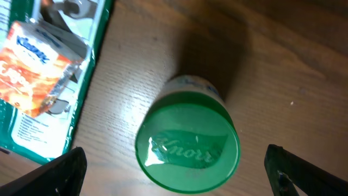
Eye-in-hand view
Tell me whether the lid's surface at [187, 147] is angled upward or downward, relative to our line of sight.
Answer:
Downward
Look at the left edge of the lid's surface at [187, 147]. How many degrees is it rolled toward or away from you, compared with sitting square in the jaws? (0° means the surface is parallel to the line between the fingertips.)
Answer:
Away from me by 6°
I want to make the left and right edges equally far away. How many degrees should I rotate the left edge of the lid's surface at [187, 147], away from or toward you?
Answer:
Turn it toward me by 2°
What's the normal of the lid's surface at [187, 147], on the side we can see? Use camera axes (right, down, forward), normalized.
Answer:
(-0.09, 0.30, -0.95)
